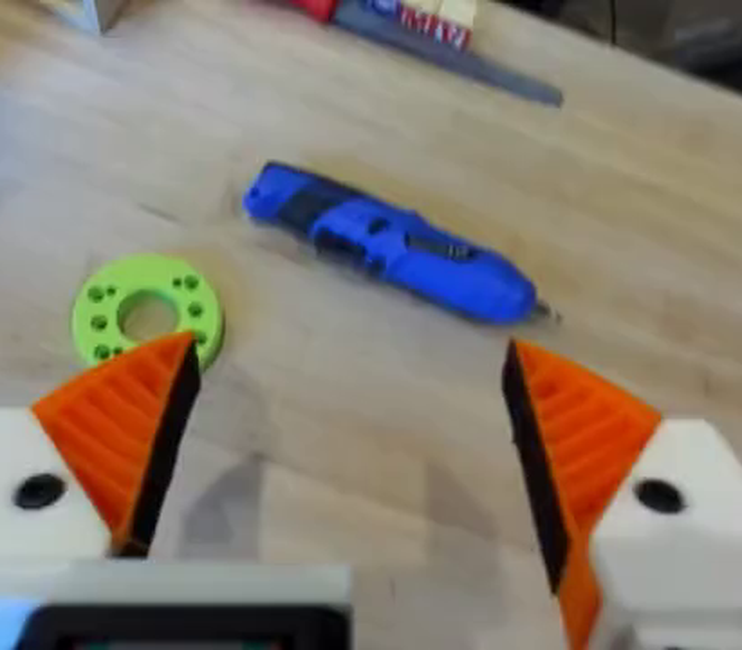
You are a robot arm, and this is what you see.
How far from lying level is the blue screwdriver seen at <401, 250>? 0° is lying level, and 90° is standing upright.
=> 4 degrees
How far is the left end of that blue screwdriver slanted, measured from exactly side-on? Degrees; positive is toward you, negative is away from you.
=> -1
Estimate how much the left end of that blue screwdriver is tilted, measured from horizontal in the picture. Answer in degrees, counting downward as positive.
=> -24
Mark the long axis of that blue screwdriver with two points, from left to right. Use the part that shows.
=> <250, 183> and <556, 318>
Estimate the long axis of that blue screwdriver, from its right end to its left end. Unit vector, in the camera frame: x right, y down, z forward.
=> [-0.91, -0.41, 0.01]
